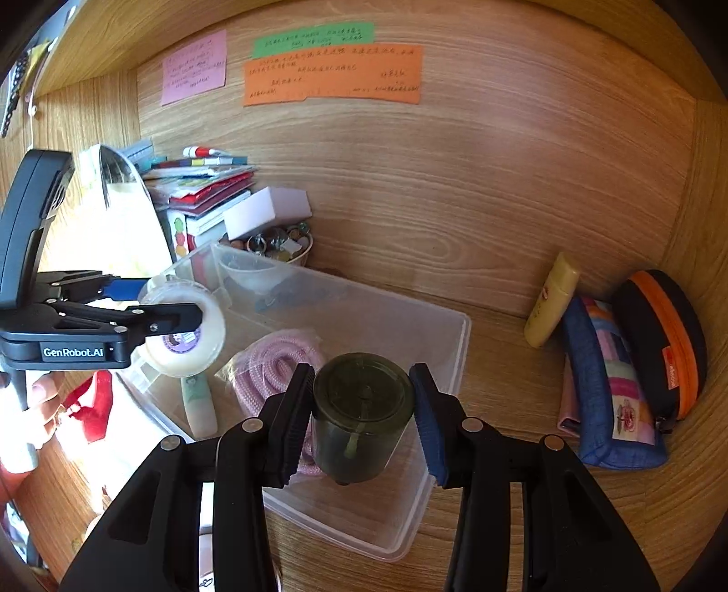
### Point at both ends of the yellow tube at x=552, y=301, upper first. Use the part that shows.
x=571, y=256 and x=530, y=346

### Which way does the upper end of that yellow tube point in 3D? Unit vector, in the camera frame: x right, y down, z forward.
[0.03, -0.81, -0.58]

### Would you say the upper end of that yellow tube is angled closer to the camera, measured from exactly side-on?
yes

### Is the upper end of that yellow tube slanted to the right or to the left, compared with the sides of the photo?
right

